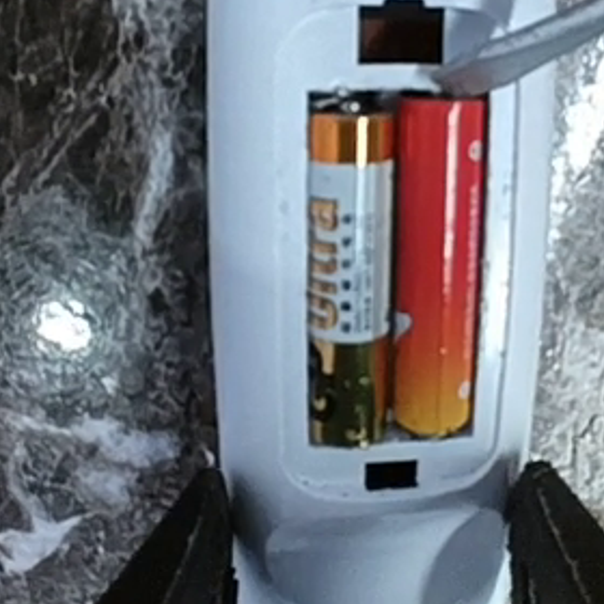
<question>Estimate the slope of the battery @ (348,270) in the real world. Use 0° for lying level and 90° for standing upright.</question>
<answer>1°</answer>
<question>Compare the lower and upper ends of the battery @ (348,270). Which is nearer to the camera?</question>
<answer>Upper</answer>
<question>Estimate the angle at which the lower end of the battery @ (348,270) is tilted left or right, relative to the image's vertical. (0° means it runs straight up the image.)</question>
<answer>0°</answer>
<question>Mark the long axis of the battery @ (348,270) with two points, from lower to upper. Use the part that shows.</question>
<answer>(347,445) and (350,95)</answer>
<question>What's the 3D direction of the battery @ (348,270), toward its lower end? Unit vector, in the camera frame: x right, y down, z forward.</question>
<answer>x=0.01, y=0.94, z=0.34</answer>
